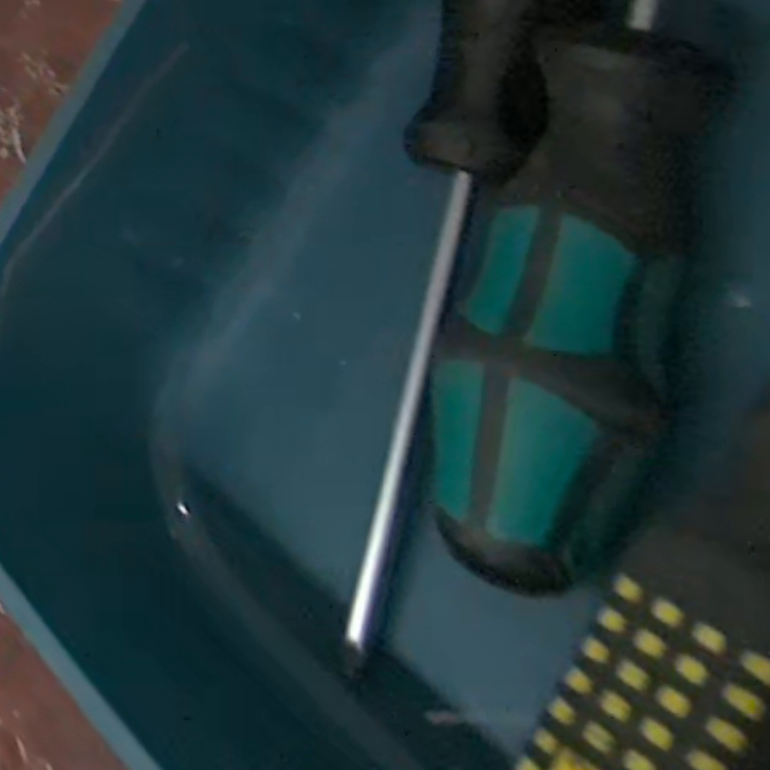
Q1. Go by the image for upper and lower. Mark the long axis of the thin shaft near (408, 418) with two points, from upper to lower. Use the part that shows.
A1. (464, 172) and (351, 674)

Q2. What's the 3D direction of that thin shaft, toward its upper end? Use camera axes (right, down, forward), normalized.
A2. x=0.29, y=-0.96, z=0.02

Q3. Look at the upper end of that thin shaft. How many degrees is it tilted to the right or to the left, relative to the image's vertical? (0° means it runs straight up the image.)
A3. 13° right

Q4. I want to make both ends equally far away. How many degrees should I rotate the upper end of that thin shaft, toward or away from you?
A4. Turn it 1° toward me

